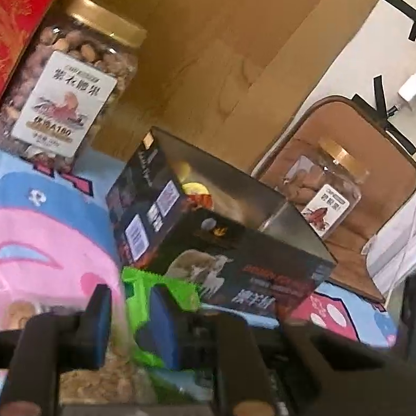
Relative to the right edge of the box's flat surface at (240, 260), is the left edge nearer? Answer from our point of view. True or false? True.
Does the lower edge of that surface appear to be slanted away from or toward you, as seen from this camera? Away.
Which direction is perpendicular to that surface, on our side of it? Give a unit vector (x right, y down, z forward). (0.33, 0.59, -0.74)
